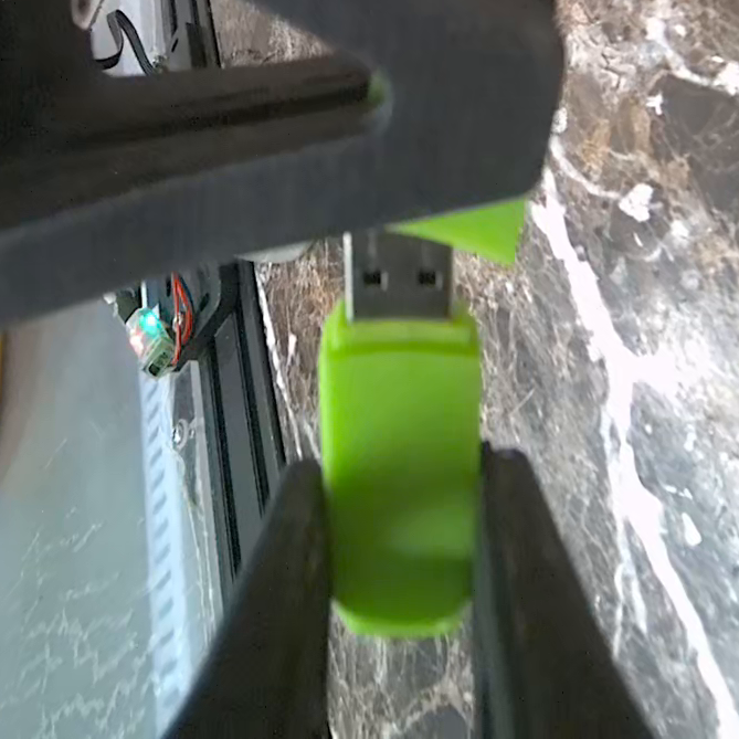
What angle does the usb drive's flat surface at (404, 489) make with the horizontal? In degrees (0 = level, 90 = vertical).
60 deg
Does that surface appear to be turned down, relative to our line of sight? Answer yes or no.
yes
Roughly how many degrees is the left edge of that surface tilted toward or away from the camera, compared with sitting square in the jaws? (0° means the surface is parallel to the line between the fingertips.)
2 deg toward
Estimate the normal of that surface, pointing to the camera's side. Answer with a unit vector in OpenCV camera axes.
x=-0.01, y=0.51, z=-0.86
